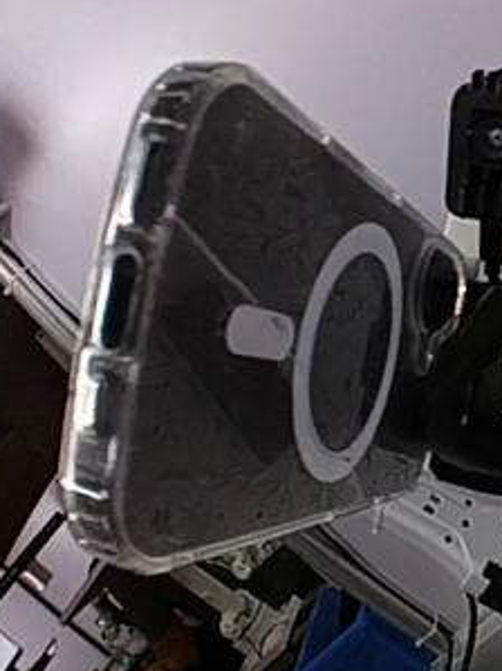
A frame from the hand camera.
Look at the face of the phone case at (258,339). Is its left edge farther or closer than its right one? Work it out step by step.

Normal (right, down, forward): [0.84, 0.15, -0.51]
Result: Closer.

